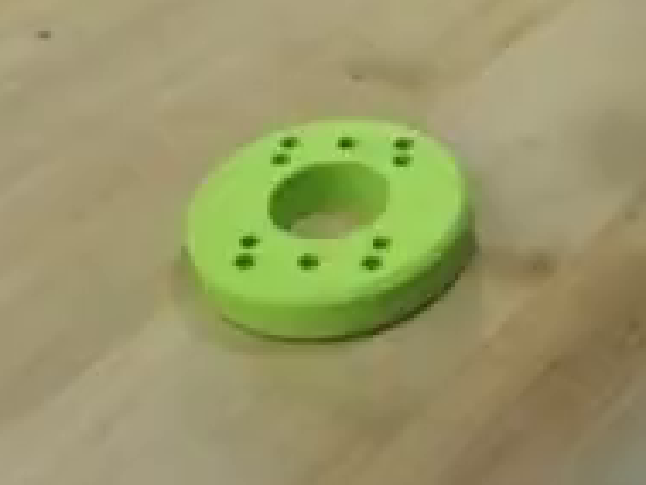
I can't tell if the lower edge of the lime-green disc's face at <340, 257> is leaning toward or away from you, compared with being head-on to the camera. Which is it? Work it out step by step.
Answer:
Normal (right, down, forward): (-0.16, -0.73, -0.67)
Result: Toward
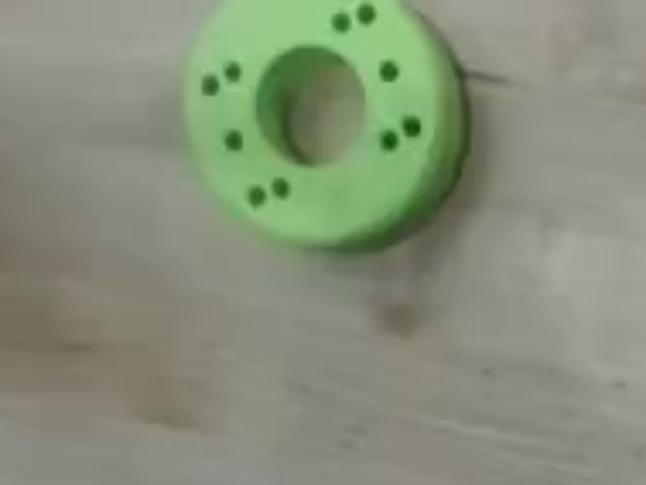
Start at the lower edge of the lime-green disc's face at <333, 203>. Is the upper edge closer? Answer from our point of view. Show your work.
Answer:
Normal (right, down, forward): (-0.44, -0.12, -0.89)
Result: No
